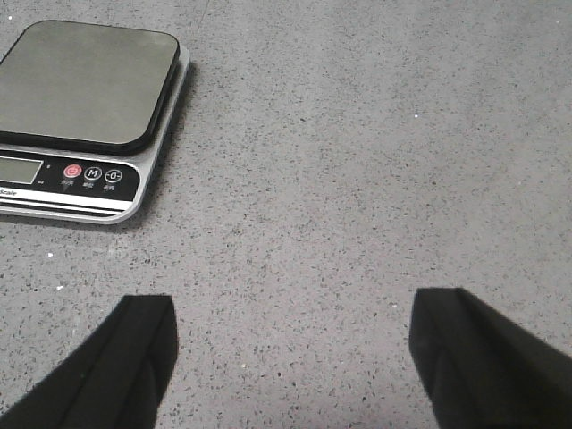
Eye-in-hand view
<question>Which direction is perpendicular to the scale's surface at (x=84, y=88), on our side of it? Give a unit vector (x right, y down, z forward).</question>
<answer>[0.08, -0.56, -0.83]</answer>
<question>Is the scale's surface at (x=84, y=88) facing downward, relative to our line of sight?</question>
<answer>No.</answer>
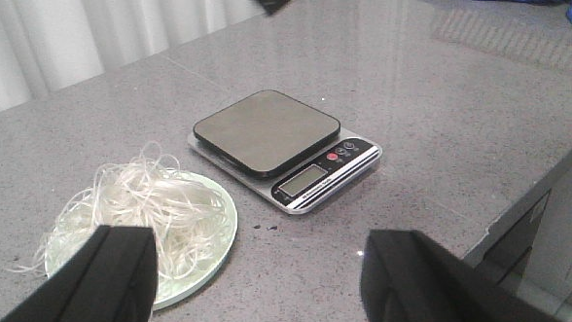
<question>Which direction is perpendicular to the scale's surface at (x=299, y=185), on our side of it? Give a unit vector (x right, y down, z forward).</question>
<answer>[0.02, -0.74, -0.67]</answer>
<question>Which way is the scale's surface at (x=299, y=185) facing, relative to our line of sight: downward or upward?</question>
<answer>Up.</answer>
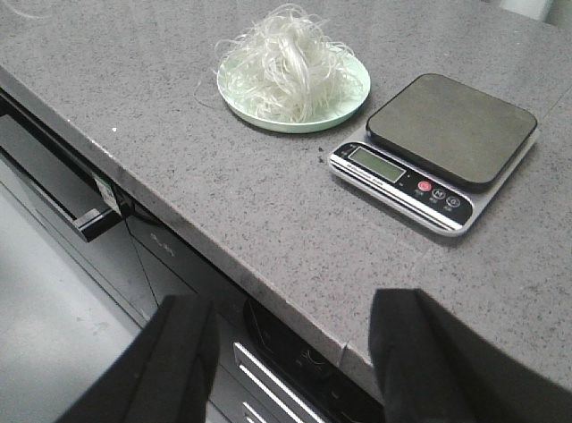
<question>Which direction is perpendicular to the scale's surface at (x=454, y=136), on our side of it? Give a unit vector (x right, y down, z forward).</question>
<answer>[0.02, -0.63, -0.77]</answer>
